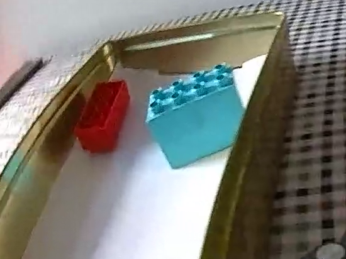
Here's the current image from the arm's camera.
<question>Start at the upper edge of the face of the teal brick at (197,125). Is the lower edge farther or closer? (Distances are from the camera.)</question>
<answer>Farther</answer>
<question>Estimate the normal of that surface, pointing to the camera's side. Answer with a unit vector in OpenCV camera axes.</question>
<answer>(0.02, 0.49, -0.87)</answer>
